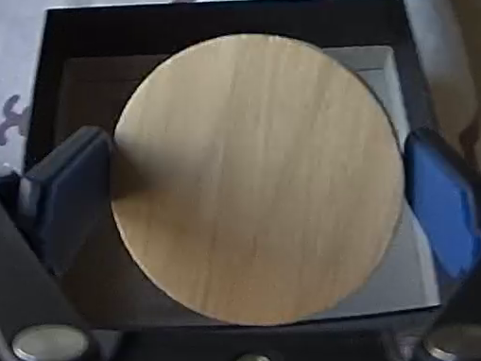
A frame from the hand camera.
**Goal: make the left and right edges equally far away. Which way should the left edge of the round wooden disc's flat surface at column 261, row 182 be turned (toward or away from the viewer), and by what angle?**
Turn it 3° toward the viewer.

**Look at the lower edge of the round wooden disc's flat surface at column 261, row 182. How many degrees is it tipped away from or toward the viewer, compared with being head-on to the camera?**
8° away from the viewer.

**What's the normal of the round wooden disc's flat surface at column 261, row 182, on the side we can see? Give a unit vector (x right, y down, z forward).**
(-0.09, 0.13, -0.99)

